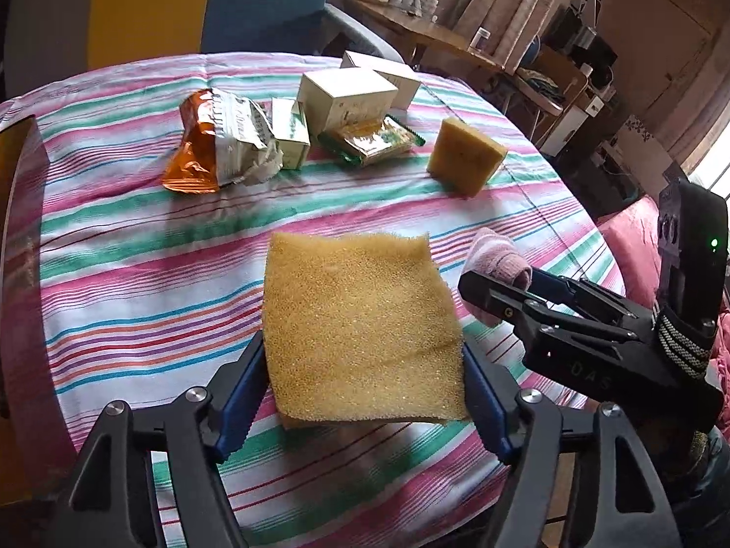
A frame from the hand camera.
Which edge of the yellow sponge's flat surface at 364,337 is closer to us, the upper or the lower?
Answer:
lower
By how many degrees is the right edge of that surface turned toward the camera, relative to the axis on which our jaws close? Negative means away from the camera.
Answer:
-5
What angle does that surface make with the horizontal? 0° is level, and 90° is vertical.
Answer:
13 degrees
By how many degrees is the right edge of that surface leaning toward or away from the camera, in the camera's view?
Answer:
away by 6 degrees
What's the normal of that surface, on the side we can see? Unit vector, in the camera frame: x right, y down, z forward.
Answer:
(0.11, -0.50, -0.86)
